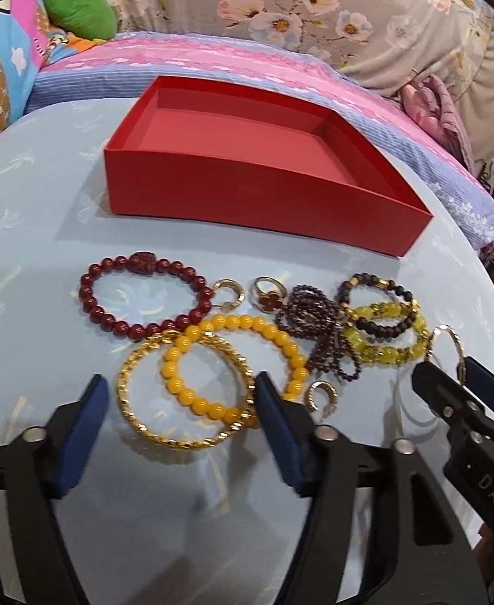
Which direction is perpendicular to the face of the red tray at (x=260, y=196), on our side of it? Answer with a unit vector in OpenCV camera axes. [0.06, 0.84, -0.53]
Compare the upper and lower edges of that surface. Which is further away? Lower.
